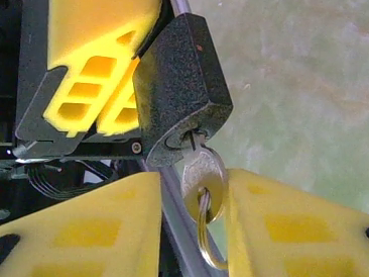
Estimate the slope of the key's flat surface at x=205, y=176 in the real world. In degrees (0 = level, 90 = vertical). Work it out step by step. Normal (right, down, forward): [-0.77, -0.28, -0.57]
Up: [-0.85, -0.20, -0.48]
Result: 8°.
